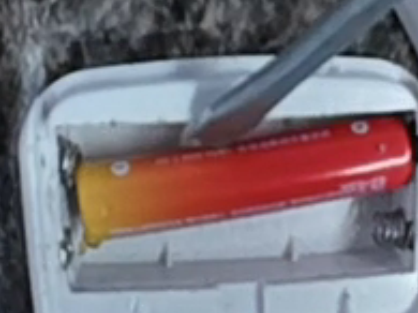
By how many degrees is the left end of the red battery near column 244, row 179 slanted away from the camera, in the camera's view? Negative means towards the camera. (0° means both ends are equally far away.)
-4

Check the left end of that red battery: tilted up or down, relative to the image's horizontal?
Down.

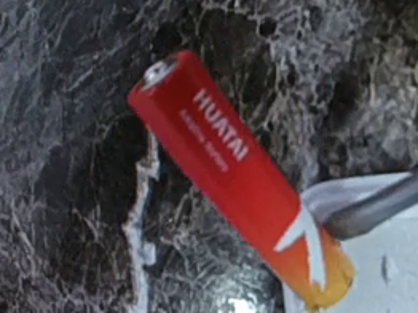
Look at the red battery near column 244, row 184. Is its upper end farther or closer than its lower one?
Closer.

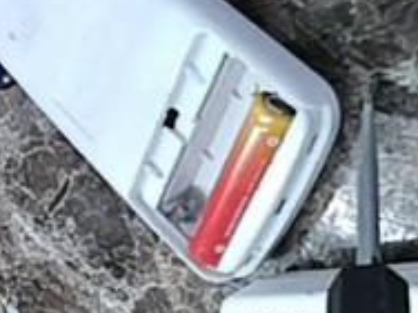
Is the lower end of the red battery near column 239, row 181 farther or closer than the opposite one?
Farther.

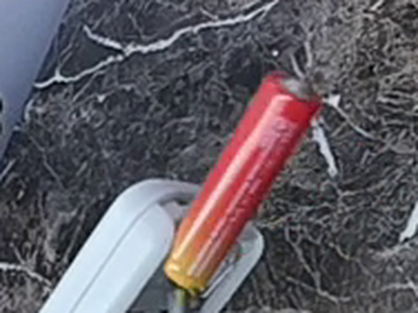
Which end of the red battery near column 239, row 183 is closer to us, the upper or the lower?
Upper.

